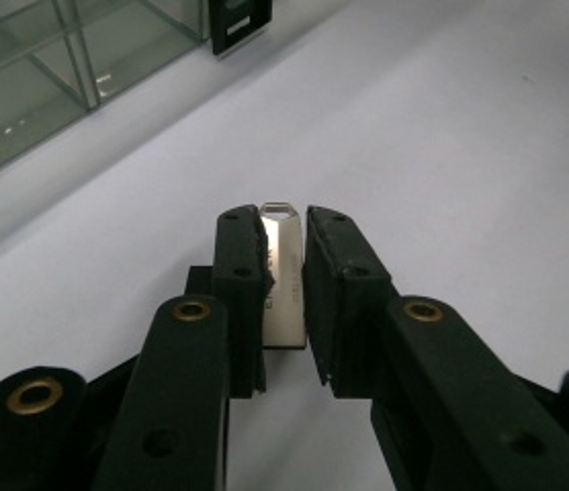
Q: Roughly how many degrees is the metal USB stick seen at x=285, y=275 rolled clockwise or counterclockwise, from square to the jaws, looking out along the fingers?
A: 3° clockwise.
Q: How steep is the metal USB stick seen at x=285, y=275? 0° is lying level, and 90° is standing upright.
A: 3°.
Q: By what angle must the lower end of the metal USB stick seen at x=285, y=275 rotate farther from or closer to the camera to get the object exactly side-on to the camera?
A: Turn it 21° farther from the camera.
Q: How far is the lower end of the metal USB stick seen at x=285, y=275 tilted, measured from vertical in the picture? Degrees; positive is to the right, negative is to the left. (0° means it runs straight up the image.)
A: -1
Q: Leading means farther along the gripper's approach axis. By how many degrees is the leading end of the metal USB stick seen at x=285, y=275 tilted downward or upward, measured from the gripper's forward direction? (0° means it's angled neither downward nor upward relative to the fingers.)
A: 48° upward.
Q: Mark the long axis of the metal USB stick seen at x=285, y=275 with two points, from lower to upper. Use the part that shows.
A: x=284, y=349 and x=286, y=202
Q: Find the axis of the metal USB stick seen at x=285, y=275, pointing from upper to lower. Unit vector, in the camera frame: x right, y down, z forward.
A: (-0.01, 0.91, -0.41)
